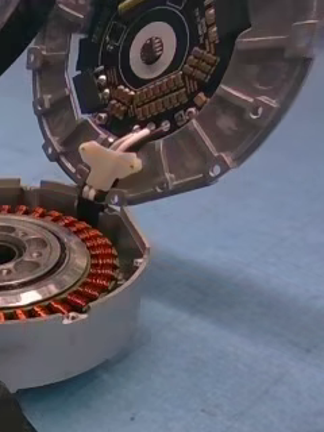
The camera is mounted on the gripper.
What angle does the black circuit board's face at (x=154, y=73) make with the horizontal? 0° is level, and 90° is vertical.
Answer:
79°
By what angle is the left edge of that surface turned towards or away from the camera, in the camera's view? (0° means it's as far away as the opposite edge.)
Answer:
33° away
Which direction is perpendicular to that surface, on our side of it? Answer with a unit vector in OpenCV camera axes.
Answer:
(-0.53, 0.13, -0.84)
